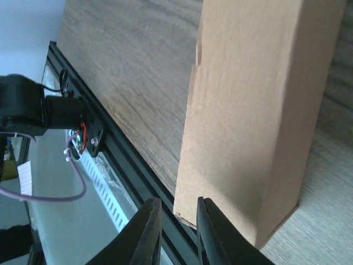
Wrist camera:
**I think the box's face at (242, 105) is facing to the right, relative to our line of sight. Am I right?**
no

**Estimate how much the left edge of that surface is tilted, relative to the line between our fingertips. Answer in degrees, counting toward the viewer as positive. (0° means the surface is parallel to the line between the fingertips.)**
-39

